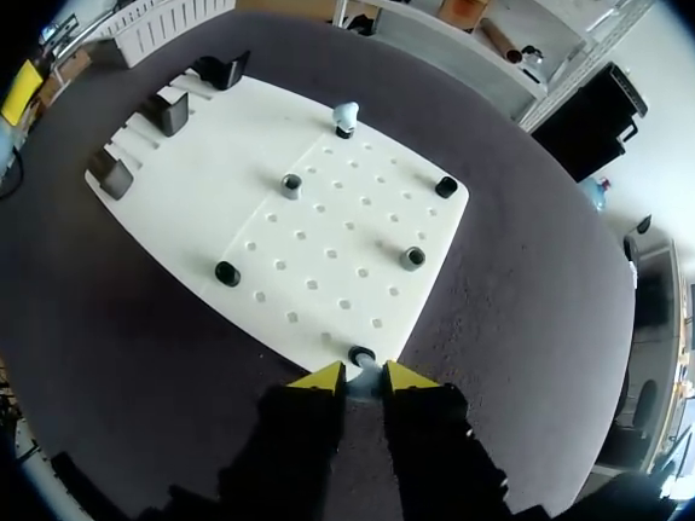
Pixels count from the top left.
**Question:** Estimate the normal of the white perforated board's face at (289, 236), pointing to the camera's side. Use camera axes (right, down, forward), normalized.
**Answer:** (0.16, -0.26, -0.95)

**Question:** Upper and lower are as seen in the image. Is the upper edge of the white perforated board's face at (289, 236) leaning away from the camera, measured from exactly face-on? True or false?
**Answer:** True

